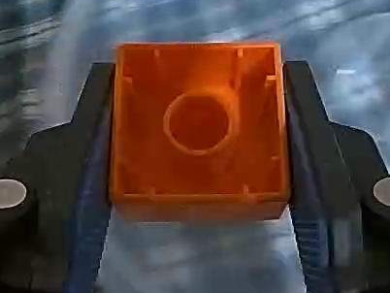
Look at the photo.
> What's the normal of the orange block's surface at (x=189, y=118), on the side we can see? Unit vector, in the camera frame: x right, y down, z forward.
[-0.05, -0.27, -0.96]
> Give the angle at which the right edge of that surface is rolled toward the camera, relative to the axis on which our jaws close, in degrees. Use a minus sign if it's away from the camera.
2
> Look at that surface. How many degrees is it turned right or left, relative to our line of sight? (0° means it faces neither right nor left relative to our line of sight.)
left by 4°
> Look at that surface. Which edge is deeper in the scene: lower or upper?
upper
